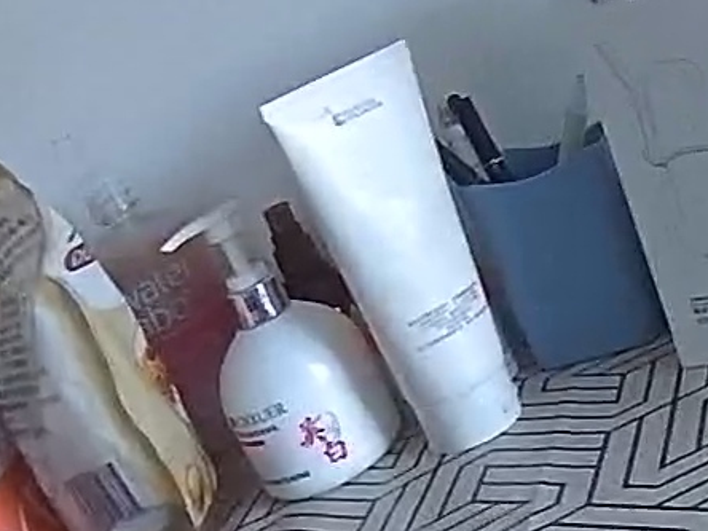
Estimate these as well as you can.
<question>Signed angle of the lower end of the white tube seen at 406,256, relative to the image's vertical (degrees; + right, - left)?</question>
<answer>22</answer>
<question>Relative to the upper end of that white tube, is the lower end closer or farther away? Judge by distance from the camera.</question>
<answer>farther away</answer>
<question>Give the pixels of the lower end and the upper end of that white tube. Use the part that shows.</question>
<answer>484,446 and 333,68</answer>
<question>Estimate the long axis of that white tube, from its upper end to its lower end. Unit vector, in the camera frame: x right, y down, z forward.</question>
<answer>(0.40, 0.91, 0.14)</answer>
